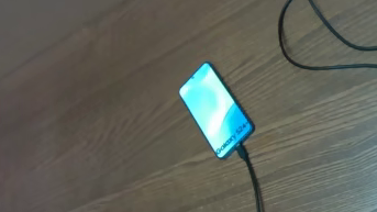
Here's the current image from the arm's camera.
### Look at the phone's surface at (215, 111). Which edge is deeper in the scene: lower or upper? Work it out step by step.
Normal (right, down, forward): x=-0.69, y=-0.27, z=-0.67
Result: Upper

